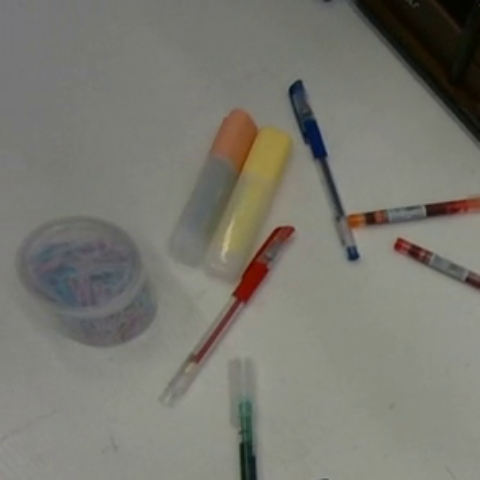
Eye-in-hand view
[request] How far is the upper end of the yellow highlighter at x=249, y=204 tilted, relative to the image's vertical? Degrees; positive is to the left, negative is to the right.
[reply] -22
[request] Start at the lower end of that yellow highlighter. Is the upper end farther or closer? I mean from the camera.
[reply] farther
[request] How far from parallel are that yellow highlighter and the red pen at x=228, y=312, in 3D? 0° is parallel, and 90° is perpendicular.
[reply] 12°
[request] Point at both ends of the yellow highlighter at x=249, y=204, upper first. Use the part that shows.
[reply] x=279, y=131 and x=220, y=277
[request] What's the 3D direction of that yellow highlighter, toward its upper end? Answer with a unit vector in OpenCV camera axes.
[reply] [0.36, -0.87, 0.35]
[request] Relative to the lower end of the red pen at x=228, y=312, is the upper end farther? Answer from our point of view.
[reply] yes
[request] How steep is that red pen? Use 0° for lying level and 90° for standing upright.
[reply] 3°
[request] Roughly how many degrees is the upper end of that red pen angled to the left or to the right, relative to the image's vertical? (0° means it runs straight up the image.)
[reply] 34° right
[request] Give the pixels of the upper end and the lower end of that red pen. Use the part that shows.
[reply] x=289, y=225 and x=166, y=404
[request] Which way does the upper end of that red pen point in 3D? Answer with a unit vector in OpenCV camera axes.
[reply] [0.54, -0.77, 0.35]
